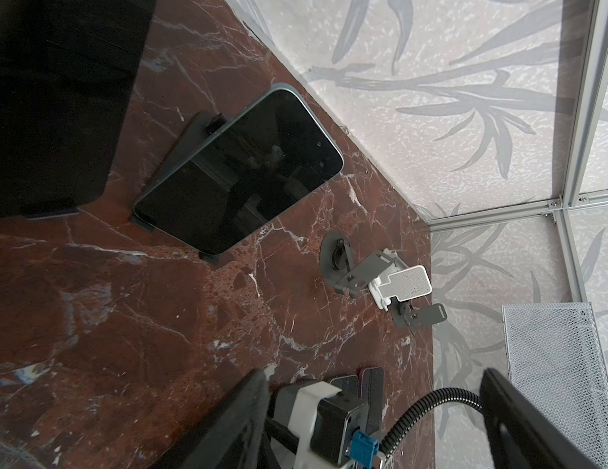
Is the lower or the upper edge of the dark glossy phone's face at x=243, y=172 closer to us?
The upper edge
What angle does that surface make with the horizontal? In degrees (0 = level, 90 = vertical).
64°
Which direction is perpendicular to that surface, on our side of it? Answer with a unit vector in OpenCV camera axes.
[0.06, 0.71, -0.70]
